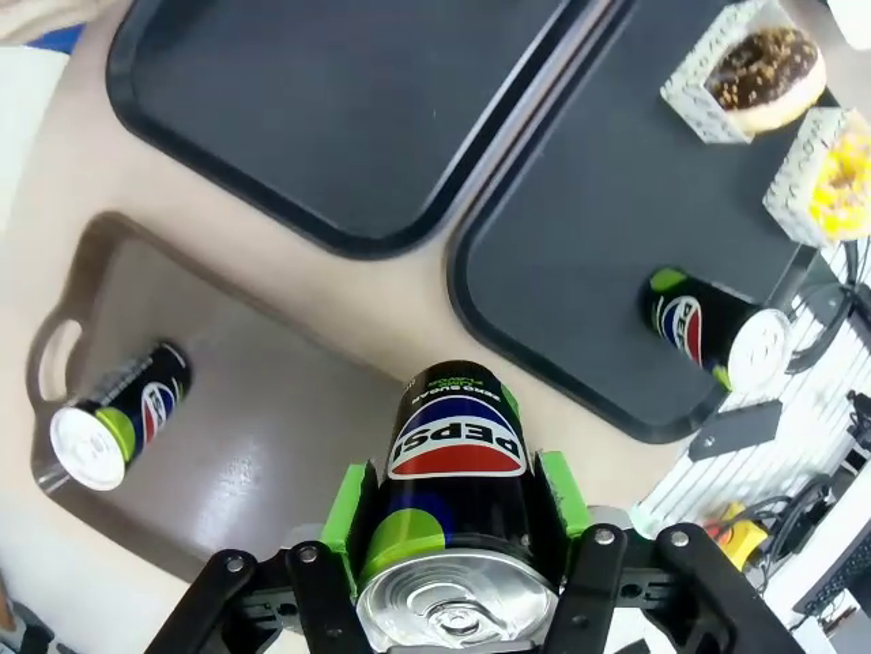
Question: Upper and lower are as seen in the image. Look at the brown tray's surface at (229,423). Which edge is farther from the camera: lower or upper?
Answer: The lower edge.

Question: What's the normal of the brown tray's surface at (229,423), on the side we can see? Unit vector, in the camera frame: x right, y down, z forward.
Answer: x=0.08, y=0.32, z=-0.94

